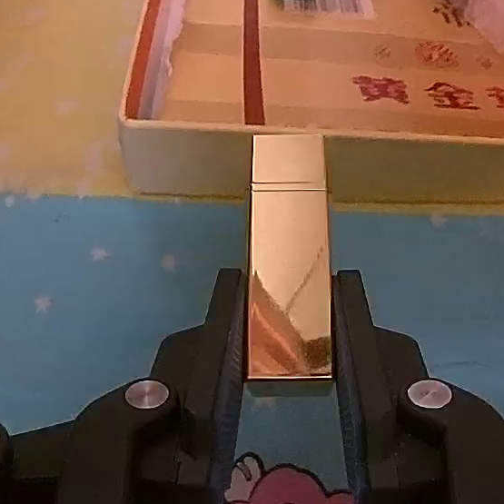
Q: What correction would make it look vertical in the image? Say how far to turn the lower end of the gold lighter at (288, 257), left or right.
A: turn it left by 1°
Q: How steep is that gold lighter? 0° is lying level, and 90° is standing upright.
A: 9°
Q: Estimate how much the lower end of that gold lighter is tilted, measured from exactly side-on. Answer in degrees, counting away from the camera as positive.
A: -21
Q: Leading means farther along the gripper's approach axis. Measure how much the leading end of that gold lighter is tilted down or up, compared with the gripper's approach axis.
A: up by 43°
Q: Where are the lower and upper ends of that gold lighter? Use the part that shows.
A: (290, 379) and (287, 134)
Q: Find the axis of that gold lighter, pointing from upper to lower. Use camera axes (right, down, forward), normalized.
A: (-0.02, 0.94, -0.35)
